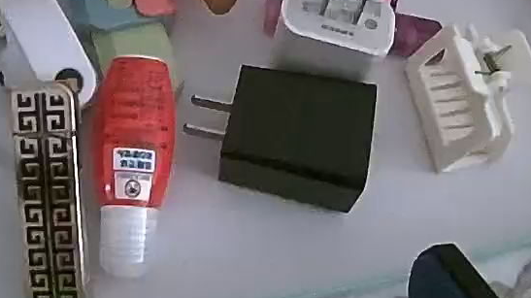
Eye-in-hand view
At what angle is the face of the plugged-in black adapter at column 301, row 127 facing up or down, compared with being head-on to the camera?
26 degrees up.
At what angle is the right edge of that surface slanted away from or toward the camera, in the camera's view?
6 degrees away from the camera.
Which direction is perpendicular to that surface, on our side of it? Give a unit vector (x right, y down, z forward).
(0.04, -0.40, -0.92)
